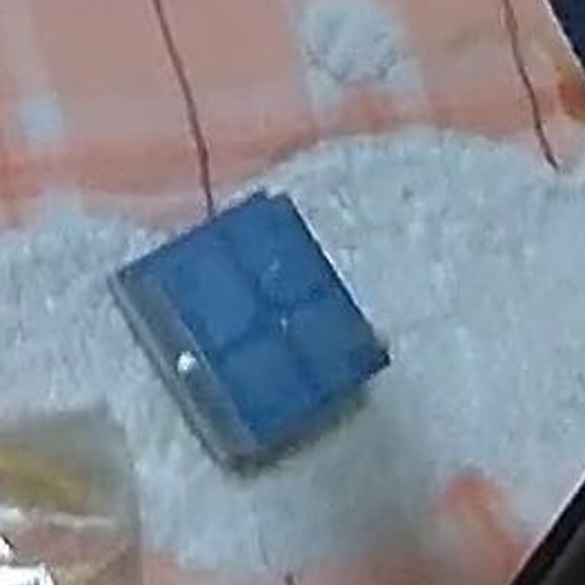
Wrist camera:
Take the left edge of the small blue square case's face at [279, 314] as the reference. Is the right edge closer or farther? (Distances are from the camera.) Farther
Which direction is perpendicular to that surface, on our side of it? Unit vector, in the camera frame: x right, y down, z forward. x=0.37, y=-0.08, z=-0.93
